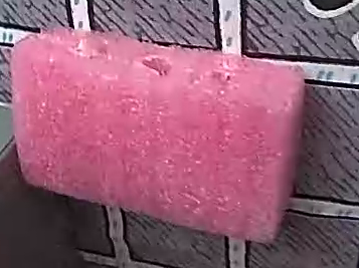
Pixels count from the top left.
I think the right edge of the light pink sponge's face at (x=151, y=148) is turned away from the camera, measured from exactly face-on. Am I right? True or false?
false
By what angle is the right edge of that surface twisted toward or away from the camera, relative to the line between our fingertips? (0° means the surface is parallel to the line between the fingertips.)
18° toward the camera
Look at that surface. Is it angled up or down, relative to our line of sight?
down
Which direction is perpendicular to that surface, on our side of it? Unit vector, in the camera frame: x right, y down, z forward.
(-0.33, 0.46, -0.83)
